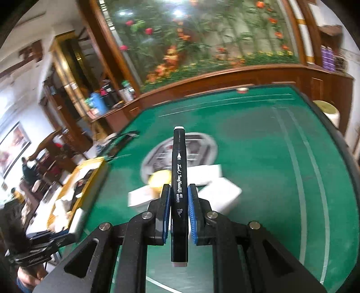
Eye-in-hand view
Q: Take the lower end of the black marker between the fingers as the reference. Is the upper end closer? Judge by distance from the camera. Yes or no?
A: No.
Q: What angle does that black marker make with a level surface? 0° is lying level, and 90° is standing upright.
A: 13 degrees.
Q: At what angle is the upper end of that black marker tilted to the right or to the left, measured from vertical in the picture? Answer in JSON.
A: {"direction": "left", "degrees": 1}
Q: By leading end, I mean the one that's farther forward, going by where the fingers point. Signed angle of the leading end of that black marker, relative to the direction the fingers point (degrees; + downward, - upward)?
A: -37
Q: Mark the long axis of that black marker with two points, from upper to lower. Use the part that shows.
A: (x=179, y=126) and (x=180, y=266)
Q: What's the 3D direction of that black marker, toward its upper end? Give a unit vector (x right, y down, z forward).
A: x=-0.01, y=-0.76, z=0.65
